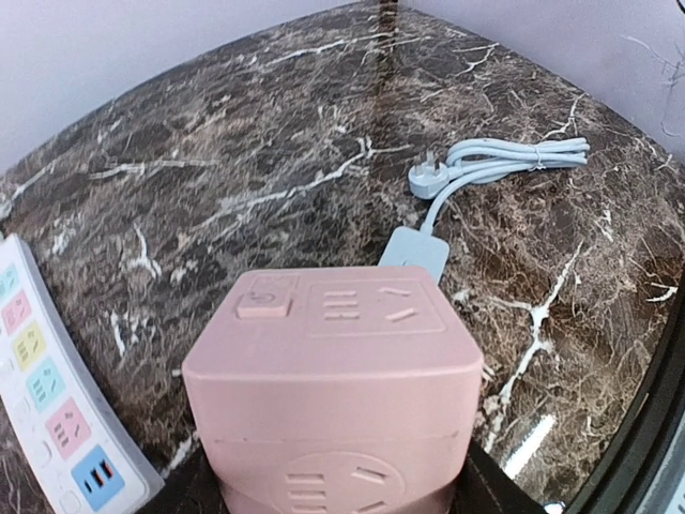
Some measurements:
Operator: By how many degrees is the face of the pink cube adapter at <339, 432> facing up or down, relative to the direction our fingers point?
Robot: 10 deg up.
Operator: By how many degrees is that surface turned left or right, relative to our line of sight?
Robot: 1 deg left.
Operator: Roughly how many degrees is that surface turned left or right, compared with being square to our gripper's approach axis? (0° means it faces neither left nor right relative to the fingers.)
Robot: 1 deg left.
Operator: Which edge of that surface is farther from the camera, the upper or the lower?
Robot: The lower edge.
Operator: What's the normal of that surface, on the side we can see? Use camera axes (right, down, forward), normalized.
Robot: (0.00, 0.23, -0.97)
